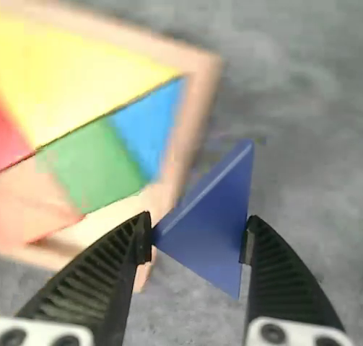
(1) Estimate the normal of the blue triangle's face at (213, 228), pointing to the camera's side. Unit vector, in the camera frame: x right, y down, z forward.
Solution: [0.25, 0.53, -0.81]
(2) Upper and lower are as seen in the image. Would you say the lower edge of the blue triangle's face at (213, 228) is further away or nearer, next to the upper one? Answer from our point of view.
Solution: further away
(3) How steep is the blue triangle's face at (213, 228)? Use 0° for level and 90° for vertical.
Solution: 19 degrees
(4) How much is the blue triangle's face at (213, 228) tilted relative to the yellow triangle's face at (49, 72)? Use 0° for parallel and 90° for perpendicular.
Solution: 19 degrees
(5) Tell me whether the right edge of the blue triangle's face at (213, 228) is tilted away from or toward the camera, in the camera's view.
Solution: away from the camera
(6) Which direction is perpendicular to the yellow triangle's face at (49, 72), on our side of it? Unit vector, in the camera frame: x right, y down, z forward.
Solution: [-0.01, 0.36, -0.93]
